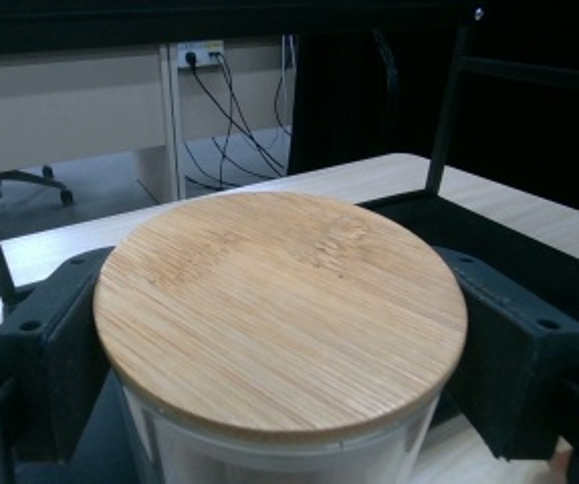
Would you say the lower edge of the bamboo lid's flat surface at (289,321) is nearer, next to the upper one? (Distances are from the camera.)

Yes

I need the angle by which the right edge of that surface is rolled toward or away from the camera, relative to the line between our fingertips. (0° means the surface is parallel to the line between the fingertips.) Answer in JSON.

{"direction": "none", "degrees": 0}

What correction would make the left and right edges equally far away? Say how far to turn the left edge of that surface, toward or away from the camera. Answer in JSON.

{"turn": "away", "degrees": 7}

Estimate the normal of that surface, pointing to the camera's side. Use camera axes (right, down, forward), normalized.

[0.09, -0.79, -0.61]

